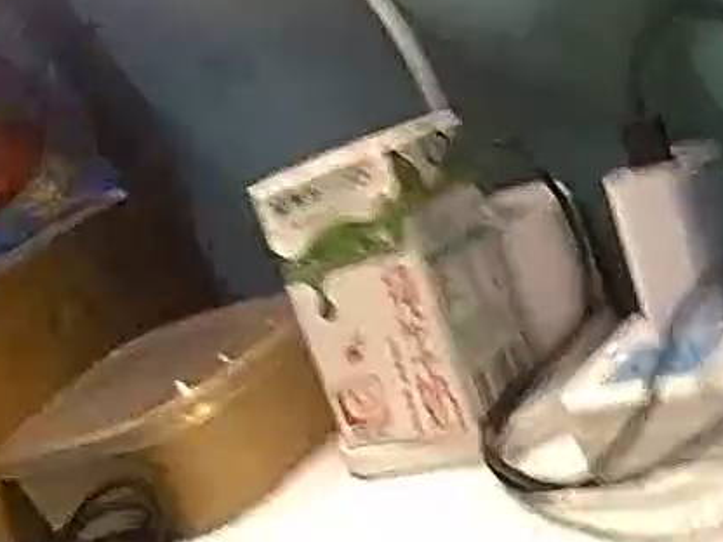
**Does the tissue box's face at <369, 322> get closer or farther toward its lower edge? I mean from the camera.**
farther

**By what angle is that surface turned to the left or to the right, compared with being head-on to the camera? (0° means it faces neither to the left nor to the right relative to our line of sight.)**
40° to the left

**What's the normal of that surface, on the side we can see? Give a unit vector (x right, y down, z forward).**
(-0.61, 0.33, -0.72)

